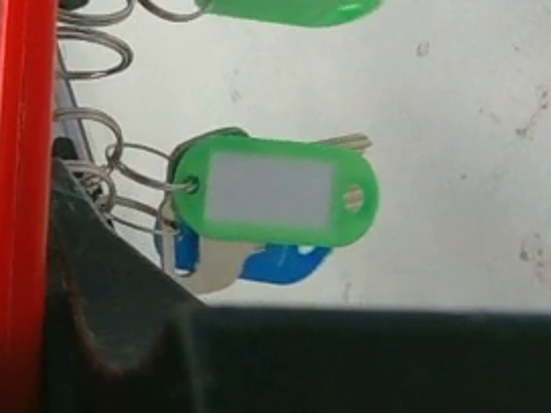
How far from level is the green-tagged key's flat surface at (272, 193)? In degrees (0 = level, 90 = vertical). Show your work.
Normal (right, down, forward): (0.33, 0.03, -0.94)
Up: (-0.76, -0.12, -0.63)
Result: 70 deg
